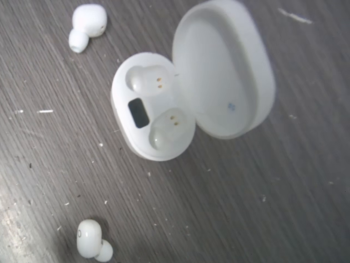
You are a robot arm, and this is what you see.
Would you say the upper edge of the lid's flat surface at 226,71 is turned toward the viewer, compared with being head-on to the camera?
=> yes
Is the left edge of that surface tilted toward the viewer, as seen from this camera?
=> no
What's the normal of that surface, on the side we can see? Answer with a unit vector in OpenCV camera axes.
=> x=-0.79, y=0.34, z=-0.51
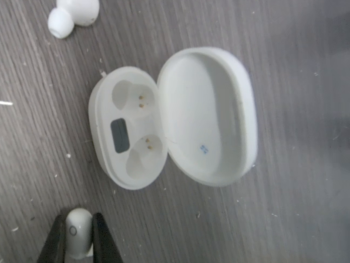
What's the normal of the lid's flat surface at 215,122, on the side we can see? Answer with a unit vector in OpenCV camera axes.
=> x=-0.63, y=0.29, z=-0.72
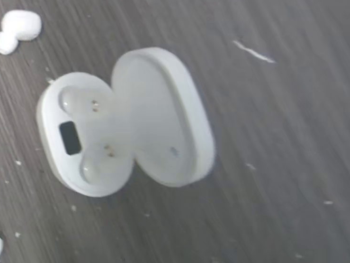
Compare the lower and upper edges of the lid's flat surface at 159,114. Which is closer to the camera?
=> upper
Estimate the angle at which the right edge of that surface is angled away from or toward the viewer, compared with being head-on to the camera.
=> 44° toward
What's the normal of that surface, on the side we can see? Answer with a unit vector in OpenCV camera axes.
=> x=-0.67, y=0.23, z=-0.71
